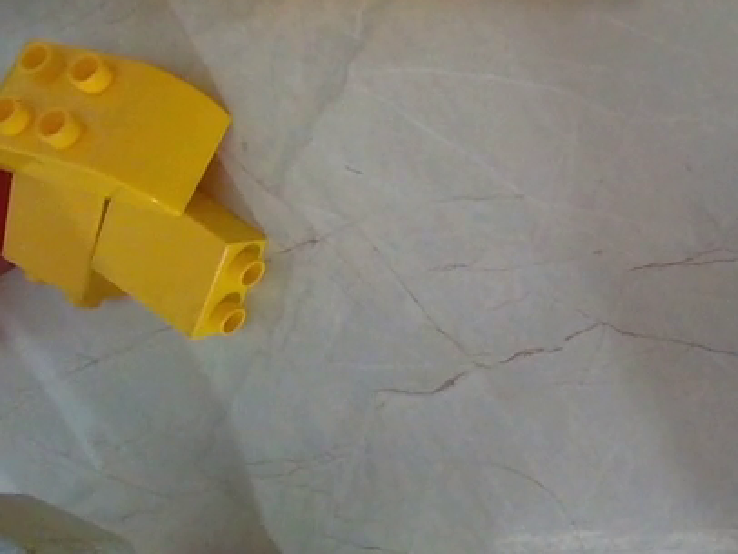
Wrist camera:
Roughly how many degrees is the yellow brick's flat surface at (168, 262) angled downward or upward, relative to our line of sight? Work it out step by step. Normal (right, down, forward): x=-0.52, y=0.16, z=-0.84
Result: Downward by 12 degrees
